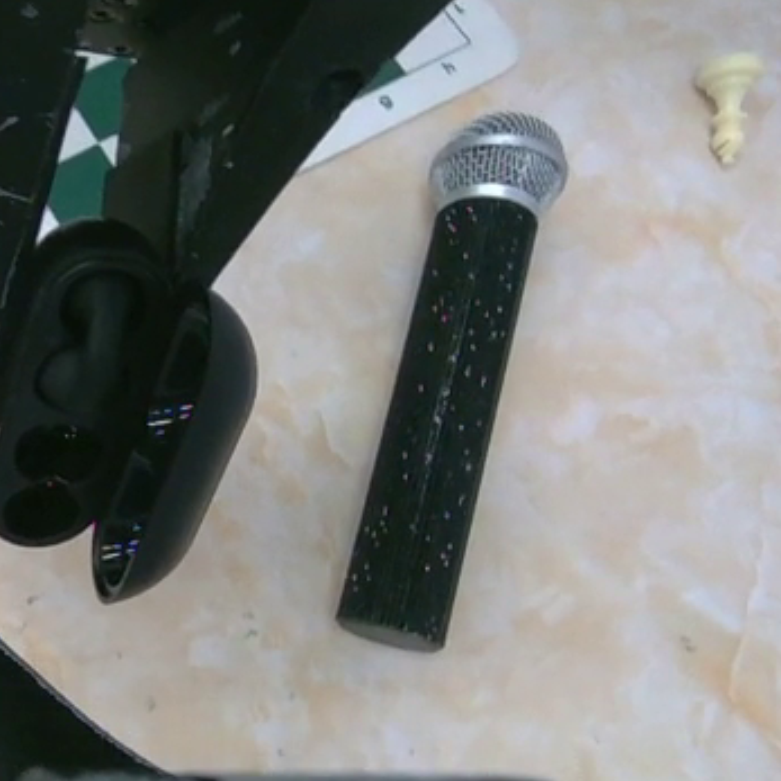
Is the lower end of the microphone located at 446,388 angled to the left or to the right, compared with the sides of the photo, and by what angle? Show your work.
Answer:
Ends: lower 387,644; upper 507,114
Result: 13 degrees to the left
